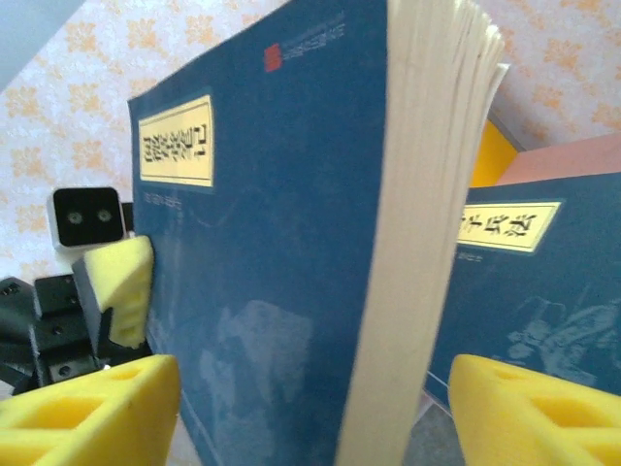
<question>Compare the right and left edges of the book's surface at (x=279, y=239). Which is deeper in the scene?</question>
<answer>Left</answer>
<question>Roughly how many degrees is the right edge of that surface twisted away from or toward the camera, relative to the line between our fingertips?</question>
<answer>53 deg toward</answer>
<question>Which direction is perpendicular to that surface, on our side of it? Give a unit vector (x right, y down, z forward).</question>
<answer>x=-0.80, y=0.07, z=-0.59</answer>
